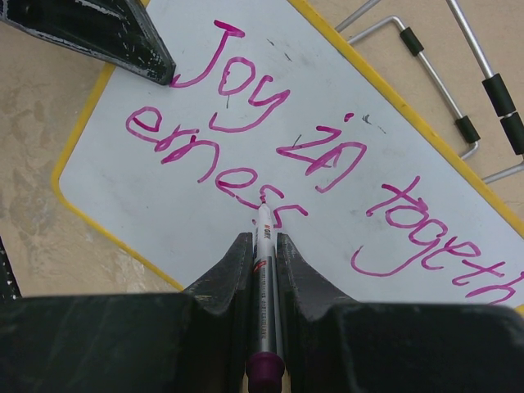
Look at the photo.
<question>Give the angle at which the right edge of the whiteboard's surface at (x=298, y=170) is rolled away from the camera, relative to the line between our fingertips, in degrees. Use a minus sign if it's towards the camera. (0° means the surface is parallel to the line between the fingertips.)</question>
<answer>-9</answer>
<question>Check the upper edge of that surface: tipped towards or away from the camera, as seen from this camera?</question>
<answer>towards the camera</answer>
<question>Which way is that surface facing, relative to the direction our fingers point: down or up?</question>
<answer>up</answer>
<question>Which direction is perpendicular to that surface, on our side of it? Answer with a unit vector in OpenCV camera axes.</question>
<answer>x=-0.18, y=0.41, z=-0.89</answer>
